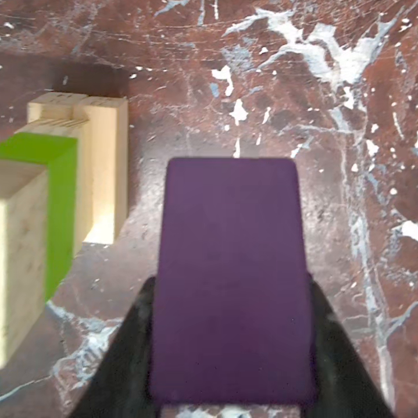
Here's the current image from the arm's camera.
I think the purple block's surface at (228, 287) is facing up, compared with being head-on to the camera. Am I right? Yes.
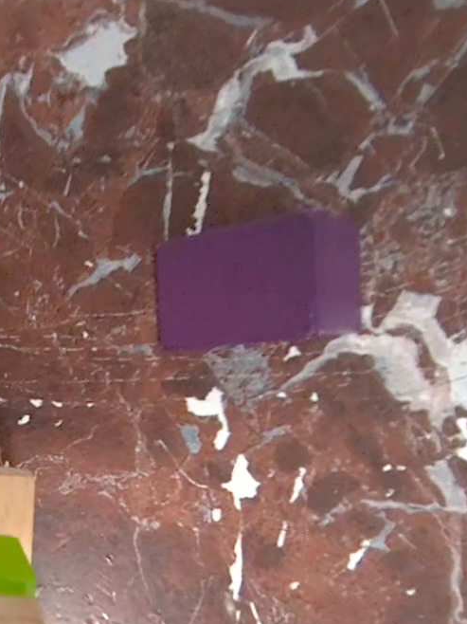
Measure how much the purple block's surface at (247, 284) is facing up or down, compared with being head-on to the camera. Up by 1 degree.
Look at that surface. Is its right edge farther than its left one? No.
